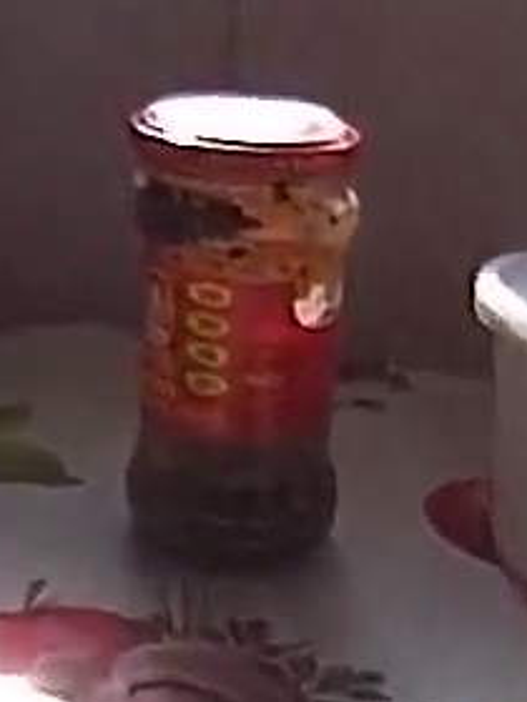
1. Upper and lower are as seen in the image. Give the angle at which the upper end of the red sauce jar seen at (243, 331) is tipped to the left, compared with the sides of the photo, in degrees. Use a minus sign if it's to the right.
-2
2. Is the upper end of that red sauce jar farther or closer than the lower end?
Closer.
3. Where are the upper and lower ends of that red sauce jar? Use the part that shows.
(246, 96) and (233, 568)
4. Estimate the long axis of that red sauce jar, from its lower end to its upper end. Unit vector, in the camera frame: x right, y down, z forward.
x=0.06, y=-0.93, z=-0.36
